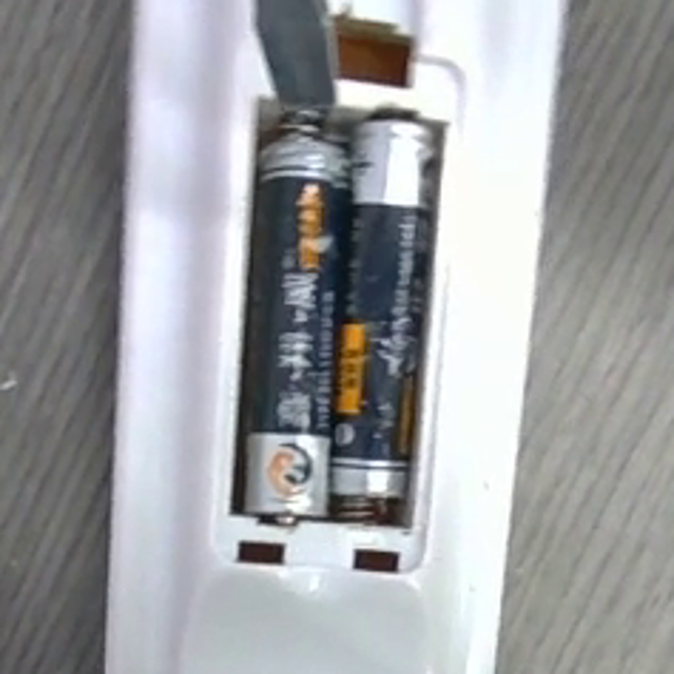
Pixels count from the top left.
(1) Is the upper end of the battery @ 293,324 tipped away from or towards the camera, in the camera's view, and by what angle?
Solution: Away from the camera by 5°.
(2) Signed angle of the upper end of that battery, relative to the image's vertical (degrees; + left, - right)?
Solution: -4
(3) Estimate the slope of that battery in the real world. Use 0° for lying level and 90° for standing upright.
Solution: 2°.
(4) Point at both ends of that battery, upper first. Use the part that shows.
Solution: 307,111 and 280,519
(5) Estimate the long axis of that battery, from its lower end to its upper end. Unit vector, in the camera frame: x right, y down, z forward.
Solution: [0.08, -0.99, 0.08]
